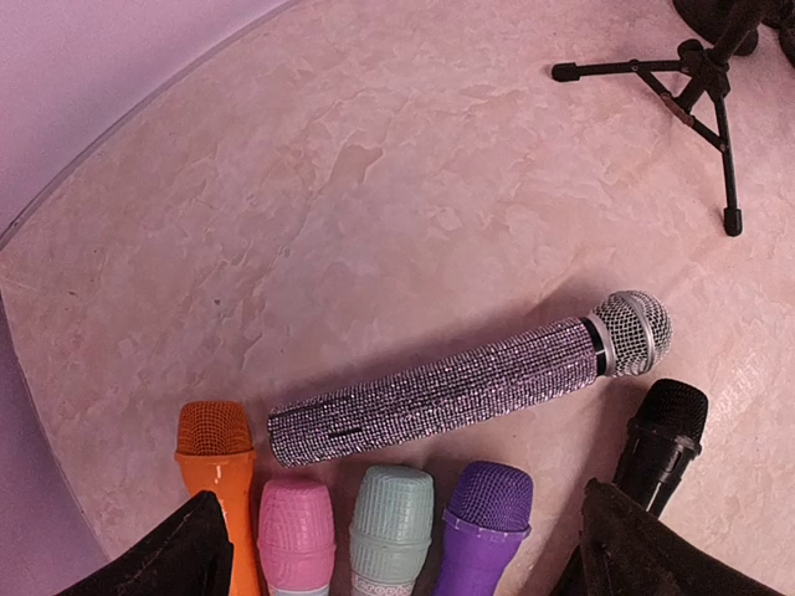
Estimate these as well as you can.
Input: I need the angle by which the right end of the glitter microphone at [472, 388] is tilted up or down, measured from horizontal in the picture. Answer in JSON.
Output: {"direction": "up", "degrees": 18}
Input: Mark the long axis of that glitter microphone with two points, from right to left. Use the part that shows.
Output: [668, 317] and [271, 443]
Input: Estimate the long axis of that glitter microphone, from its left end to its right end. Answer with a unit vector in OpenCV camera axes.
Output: [0.96, -0.29, -0.03]
